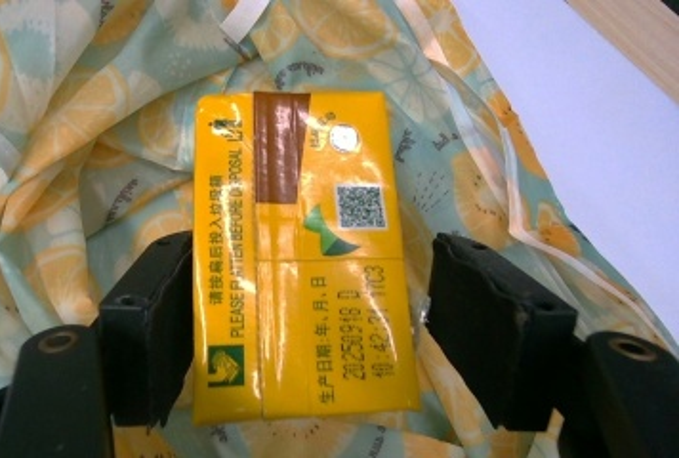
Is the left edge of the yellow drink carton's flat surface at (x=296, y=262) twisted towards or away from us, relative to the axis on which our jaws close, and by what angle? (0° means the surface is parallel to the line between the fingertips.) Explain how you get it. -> Normal (right, down, forward): (0.20, -0.19, -0.96)
Line between the fingertips: (0.99, 0.01, 0.16)
Result: 2 degrees towards
